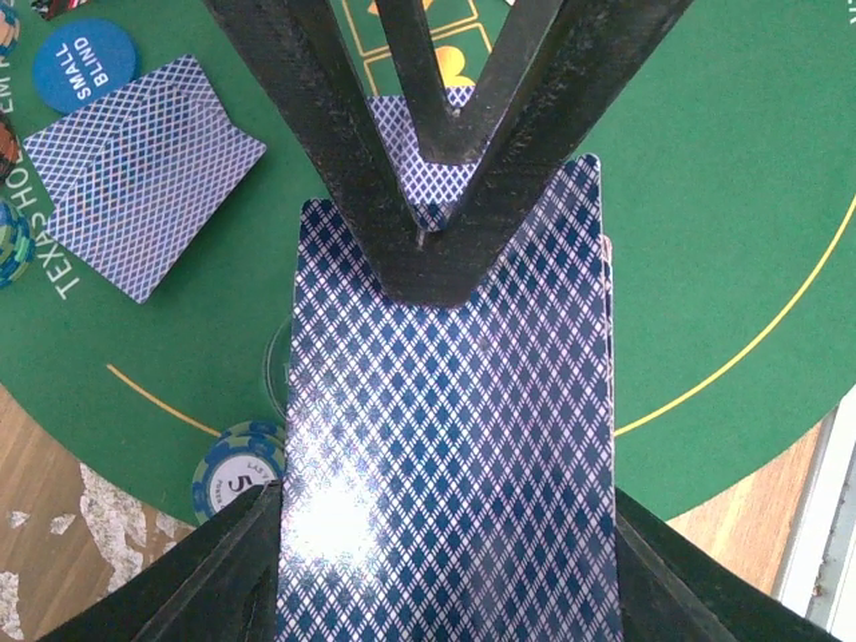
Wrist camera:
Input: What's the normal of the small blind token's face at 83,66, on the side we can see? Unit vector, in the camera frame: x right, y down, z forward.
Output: (-0.06, -0.19, -0.98)
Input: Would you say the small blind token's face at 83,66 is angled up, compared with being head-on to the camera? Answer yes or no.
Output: Yes
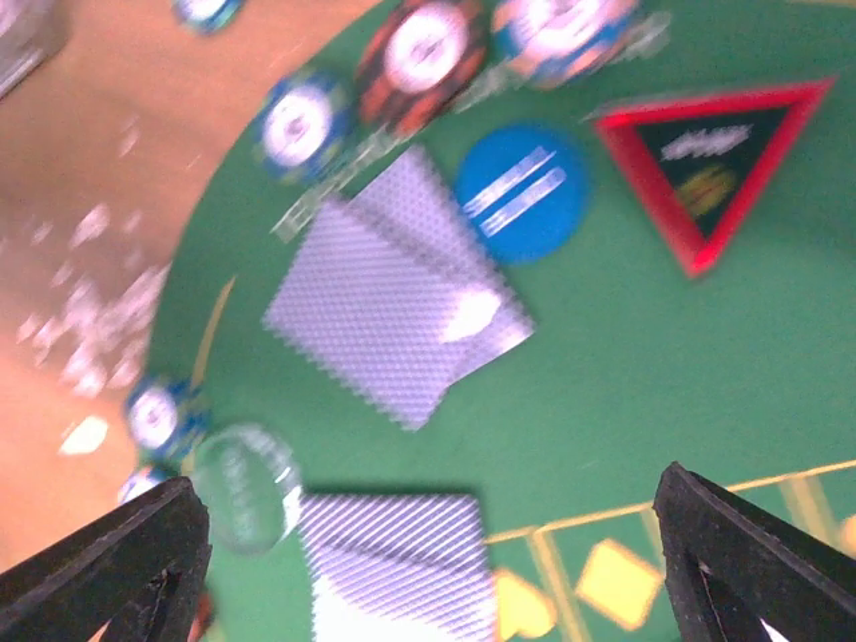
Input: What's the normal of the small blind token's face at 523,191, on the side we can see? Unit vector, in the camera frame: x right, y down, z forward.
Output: (-0.35, 0.10, -0.93)
